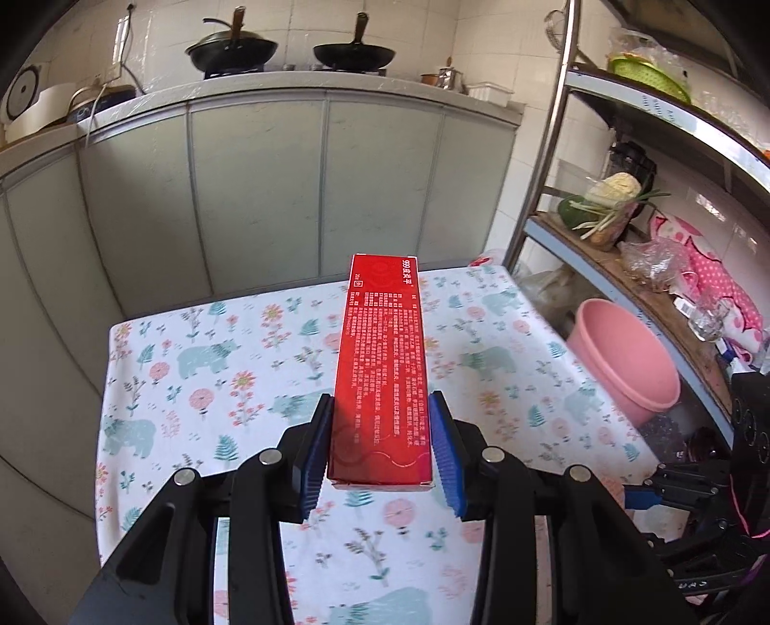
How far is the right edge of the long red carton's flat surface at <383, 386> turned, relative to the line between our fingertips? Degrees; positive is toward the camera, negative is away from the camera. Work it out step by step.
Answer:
Normal (right, down, forward): (0.05, -0.68, -0.73)
Line between the fingertips: (1.00, 0.01, 0.02)
Result: -2
